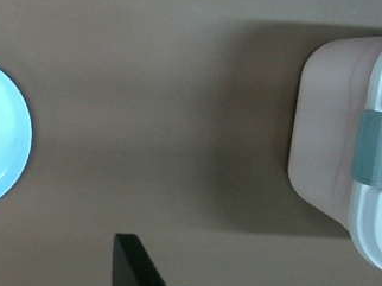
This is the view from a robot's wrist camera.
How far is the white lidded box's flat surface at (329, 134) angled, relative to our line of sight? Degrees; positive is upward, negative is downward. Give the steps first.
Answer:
Normal (right, down, forward): (-0.96, -0.07, -0.28)
Result: 7
